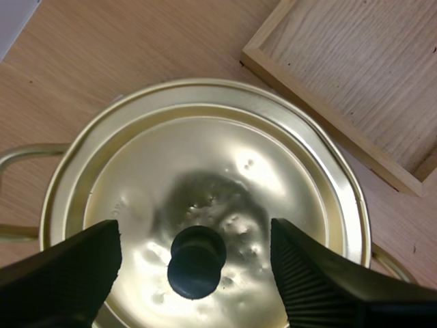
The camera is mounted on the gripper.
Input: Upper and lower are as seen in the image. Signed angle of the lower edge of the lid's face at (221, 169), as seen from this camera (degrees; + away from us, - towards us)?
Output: 4
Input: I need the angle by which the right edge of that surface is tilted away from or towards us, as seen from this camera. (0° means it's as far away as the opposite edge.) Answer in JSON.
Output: {"direction": "towards", "degrees": 3}
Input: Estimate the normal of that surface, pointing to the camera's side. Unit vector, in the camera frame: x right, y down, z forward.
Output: (-0.07, 0.06, -1.00)
